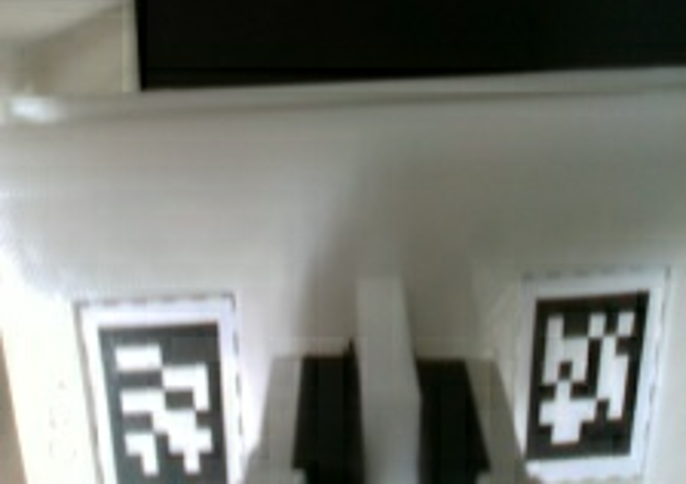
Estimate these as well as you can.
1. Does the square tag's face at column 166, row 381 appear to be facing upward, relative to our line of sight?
no
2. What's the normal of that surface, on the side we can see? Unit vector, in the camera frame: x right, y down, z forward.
(0.01, 0.42, -0.91)
